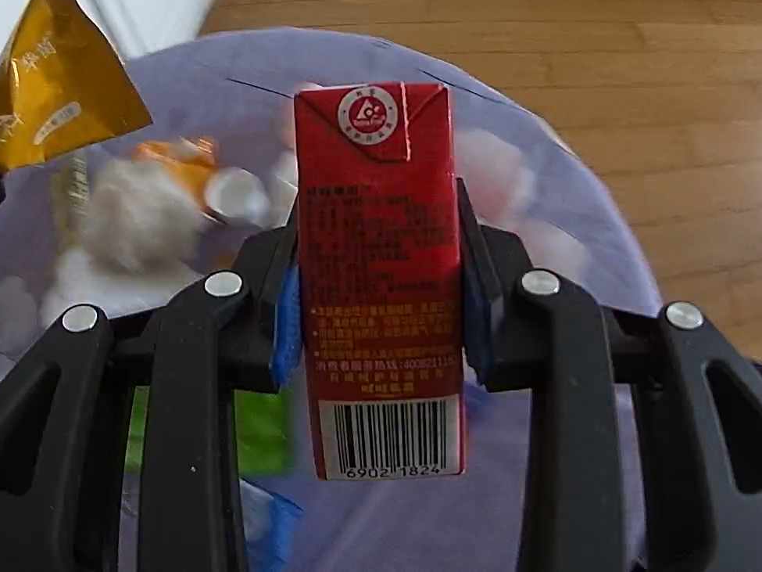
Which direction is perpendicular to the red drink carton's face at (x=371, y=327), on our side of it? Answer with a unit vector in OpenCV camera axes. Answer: (-0.05, 0.22, -0.98)
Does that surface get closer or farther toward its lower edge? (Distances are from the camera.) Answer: farther
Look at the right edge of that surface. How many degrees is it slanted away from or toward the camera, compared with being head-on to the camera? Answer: 4° toward
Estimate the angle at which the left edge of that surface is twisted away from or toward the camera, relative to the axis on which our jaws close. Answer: 3° away
